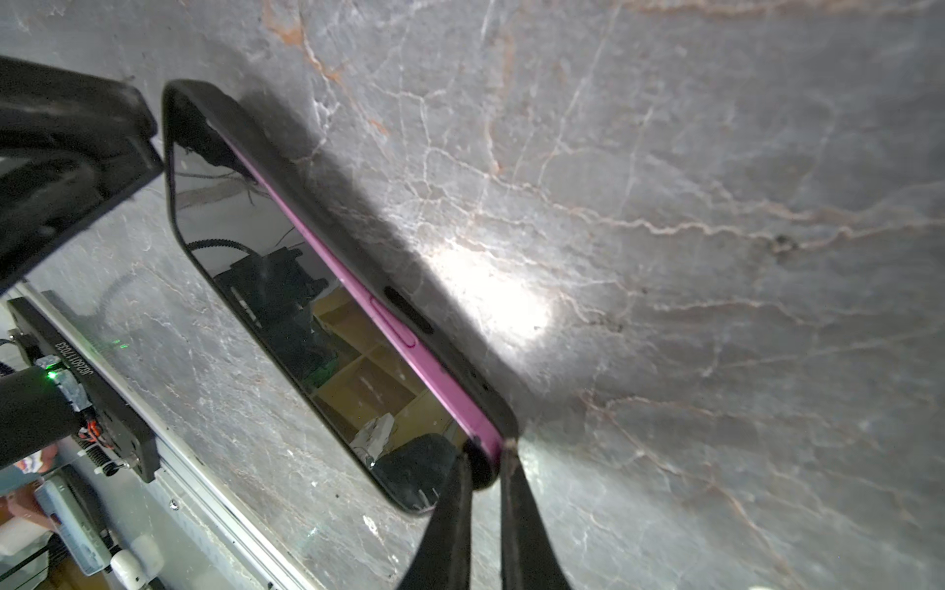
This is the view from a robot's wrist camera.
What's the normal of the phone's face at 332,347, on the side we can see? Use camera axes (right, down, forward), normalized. (-0.44, 0.31, -0.84)
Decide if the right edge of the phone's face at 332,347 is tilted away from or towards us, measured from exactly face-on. Towards.
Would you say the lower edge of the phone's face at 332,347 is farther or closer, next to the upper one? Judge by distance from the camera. Farther.
